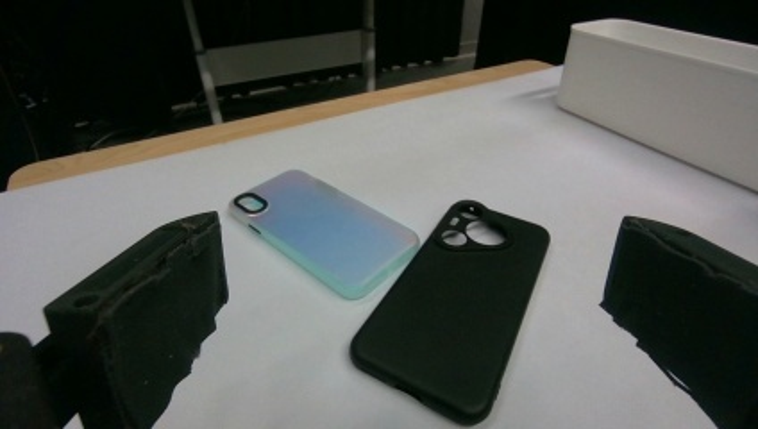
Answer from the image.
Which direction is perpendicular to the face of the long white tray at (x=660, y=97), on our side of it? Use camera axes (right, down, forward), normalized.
x=-0.87, y=0.34, z=-0.36

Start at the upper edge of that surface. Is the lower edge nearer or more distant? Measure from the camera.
More distant

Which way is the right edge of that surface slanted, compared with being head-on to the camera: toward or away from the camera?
Toward the camera

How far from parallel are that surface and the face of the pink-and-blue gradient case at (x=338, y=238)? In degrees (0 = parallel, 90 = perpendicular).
86°

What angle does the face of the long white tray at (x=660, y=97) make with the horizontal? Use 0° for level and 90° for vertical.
86°

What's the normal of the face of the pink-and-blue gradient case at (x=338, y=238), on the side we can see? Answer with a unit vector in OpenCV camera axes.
x=0.04, y=-0.77, z=-0.64

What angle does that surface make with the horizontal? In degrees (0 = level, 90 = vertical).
3°

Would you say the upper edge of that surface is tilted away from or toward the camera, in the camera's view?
Away from the camera

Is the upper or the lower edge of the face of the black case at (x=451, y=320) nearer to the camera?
The lower edge

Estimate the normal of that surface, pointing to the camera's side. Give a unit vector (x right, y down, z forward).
x=0.02, y=-0.79, z=-0.61

